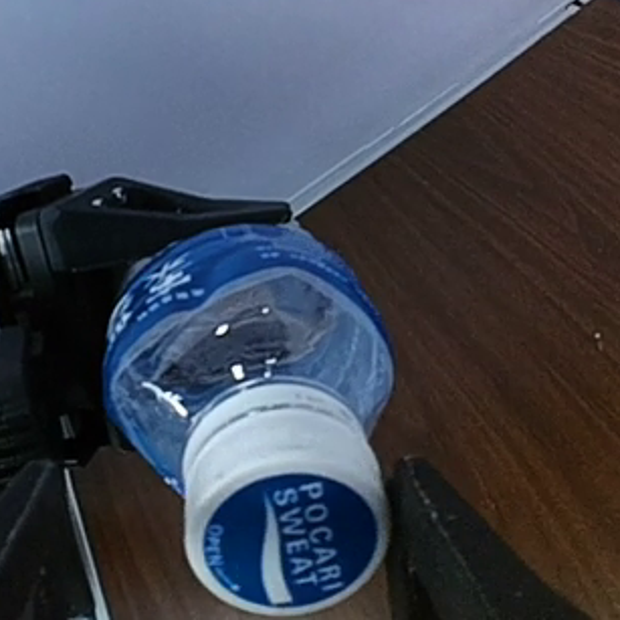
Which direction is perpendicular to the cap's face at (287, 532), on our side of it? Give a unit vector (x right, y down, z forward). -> [0.11, 0.37, -0.92]
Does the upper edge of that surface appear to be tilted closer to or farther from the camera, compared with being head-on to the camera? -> closer
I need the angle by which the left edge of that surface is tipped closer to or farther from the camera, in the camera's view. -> closer by 5 degrees
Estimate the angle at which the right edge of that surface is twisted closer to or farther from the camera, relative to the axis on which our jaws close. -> closer by 1 degree
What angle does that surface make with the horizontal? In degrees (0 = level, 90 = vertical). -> 59 degrees
